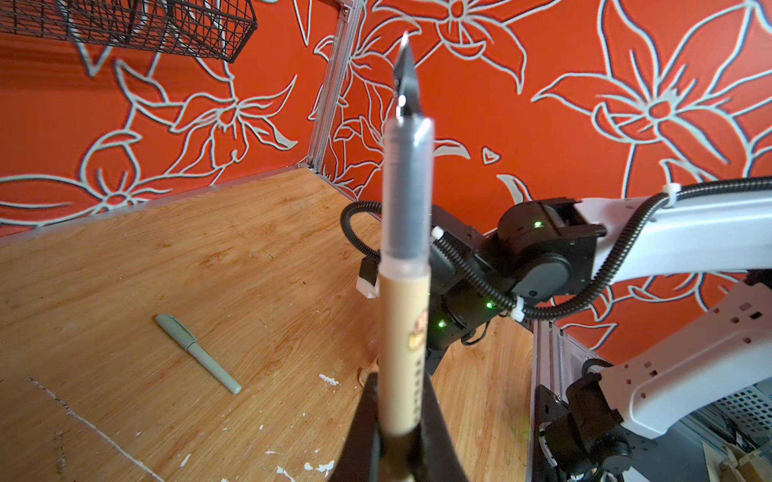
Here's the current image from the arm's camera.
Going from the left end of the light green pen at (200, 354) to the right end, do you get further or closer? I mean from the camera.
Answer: Closer.
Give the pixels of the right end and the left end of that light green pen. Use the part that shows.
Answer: (238, 392) and (159, 313)
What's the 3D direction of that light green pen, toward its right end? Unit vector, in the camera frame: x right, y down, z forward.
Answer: [0.80, 0.57, -0.17]
